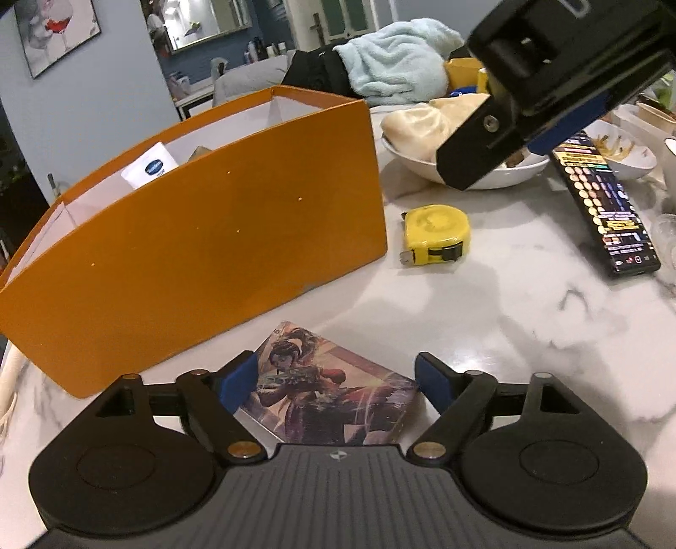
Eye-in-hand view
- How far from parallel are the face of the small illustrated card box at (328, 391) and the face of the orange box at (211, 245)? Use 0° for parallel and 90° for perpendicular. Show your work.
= Normal (right, down, forward): [-0.18, -0.70, -0.69]
Other normal: [0.42, 0.56, -0.72]
Result: 88°
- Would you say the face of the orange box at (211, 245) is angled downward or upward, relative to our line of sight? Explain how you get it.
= Normal (right, down, forward): [0.42, 0.56, -0.72]
Result: downward
